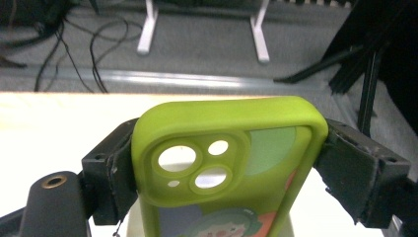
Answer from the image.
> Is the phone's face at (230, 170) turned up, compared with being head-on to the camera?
nope
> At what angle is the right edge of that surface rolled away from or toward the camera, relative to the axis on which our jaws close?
12 degrees away
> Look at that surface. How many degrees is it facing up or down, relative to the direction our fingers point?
11 degrees down
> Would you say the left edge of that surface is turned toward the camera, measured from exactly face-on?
yep
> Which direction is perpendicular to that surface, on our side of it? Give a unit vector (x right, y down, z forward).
(0.22, 0.48, -0.85)
